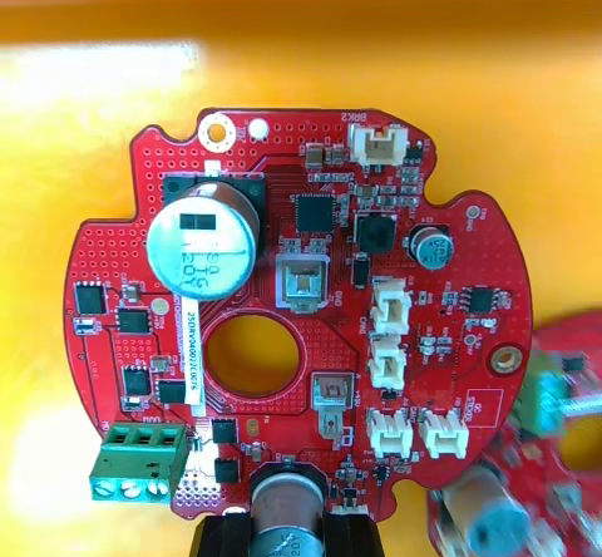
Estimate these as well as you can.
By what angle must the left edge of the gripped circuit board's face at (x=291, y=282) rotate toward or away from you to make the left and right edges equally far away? Turn it 1 deg away from me
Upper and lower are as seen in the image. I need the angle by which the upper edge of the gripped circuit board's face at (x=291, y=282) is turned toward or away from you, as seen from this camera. 19 deg toward me
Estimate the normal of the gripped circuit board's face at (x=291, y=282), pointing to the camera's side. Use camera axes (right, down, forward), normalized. (0.04, 0.32, -0.95)
